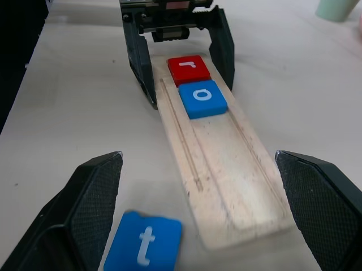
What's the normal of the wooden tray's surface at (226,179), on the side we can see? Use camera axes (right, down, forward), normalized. [0.07, -0.65, -0.76]
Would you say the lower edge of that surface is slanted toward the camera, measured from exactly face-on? Yes
